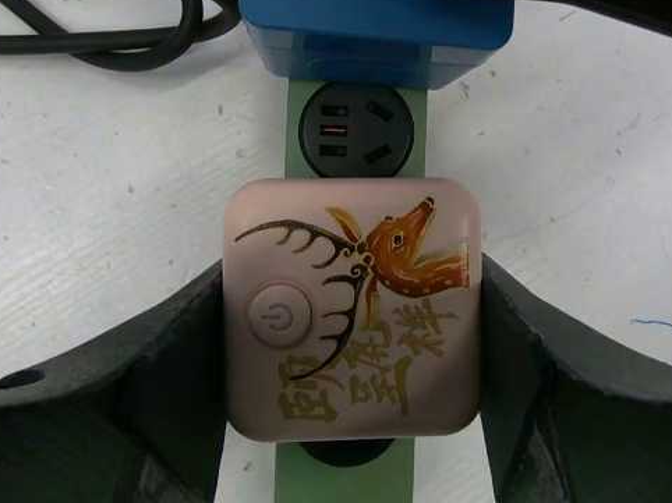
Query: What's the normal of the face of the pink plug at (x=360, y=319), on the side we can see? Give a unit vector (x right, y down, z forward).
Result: [-0.02, 0.05, -1.00]
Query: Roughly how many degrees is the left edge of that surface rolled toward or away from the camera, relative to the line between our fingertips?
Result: toward the camera by 3°
